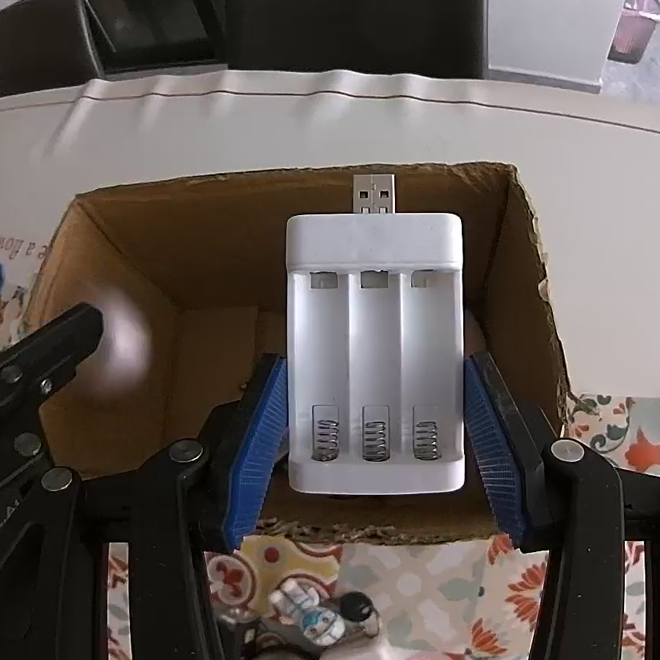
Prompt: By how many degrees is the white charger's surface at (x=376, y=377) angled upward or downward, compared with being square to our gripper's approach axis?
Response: up by 28°

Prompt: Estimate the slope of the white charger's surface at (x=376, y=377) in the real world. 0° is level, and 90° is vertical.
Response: 15°

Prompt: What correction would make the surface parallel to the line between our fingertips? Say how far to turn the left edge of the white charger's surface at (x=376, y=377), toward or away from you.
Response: turn it toward me by 2°

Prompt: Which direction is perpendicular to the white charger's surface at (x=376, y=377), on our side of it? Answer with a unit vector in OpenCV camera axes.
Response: [-0.13, -0.06, -0.99]

